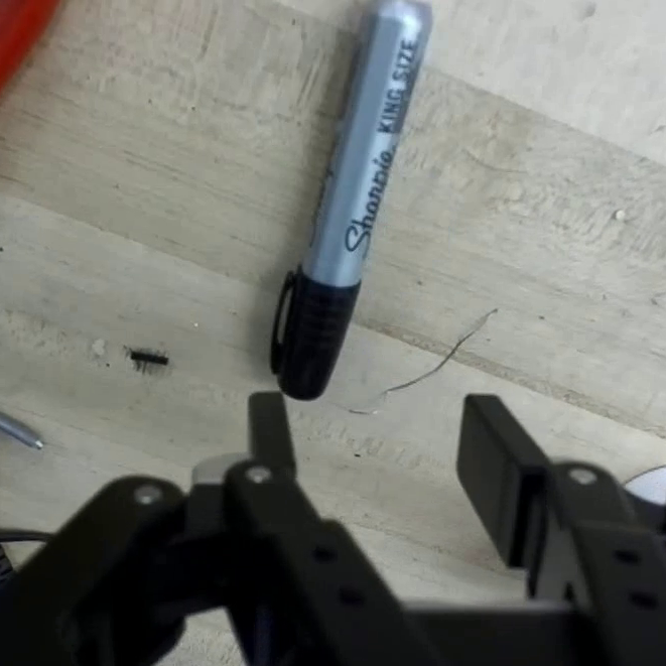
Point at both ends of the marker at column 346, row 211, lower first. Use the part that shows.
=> column 290, row 396 and column 410, row 0
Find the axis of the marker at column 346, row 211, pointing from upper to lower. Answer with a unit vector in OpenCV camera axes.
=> [-0.27, 0.86, 0.44]
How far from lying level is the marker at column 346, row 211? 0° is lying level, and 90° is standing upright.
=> 0 deg
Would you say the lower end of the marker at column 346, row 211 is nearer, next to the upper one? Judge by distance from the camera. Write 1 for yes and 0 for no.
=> 0
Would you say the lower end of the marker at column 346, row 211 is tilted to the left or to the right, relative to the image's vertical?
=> left
